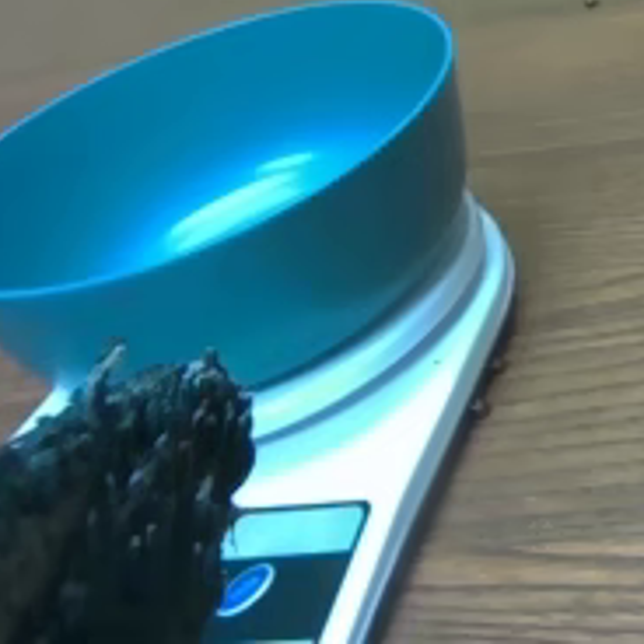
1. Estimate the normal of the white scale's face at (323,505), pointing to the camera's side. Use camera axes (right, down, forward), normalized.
(-0.38, -0.70, -0.60)
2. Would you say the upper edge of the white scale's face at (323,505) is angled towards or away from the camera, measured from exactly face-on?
Away from the camera
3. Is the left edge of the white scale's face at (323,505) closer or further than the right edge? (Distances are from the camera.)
Further
